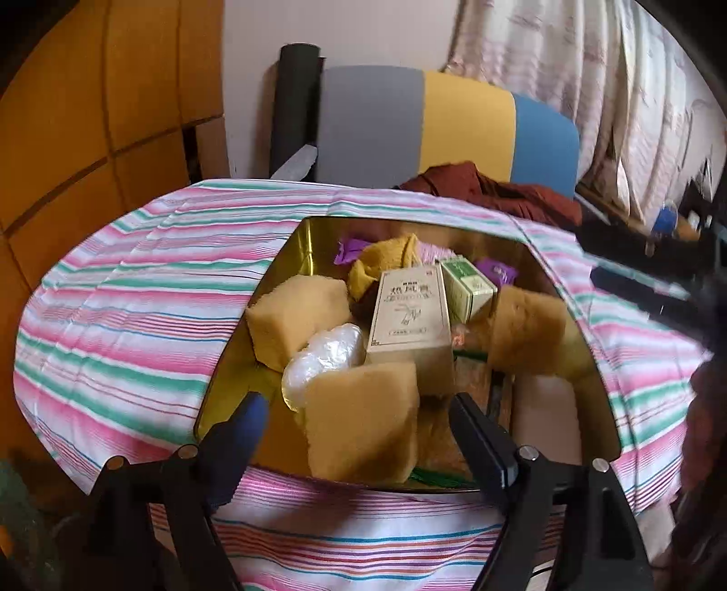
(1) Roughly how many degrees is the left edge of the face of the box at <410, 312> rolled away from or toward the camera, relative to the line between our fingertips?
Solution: 15 deg away from the camera
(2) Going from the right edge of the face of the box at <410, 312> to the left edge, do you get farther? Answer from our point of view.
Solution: Yes
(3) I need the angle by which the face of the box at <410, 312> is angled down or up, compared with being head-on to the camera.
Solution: 52 deg up
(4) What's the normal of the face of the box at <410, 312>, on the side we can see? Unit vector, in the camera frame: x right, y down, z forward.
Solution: (-0.23, -0.81, -0.54)
